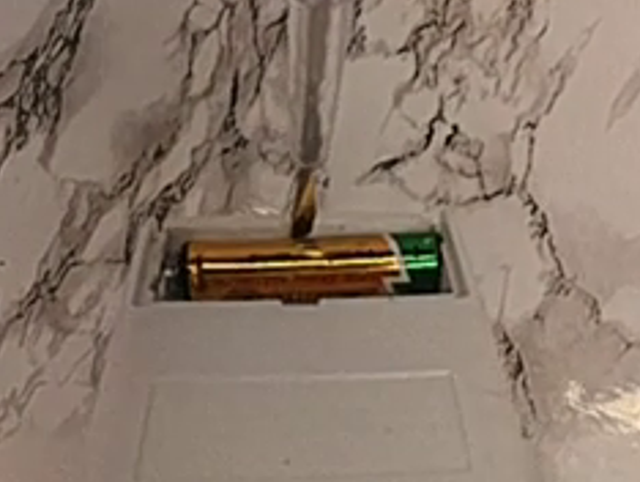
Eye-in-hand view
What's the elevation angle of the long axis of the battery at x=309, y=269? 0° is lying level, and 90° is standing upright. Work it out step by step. Ends: right x=442, y=263; left x=176, y=272
Axis, left to right (right, down, forward): x=1.00, y=-0.03, z=0.06
Up: x=-0.29, y=-0.24, z=-0.93
Result: 19 degrees
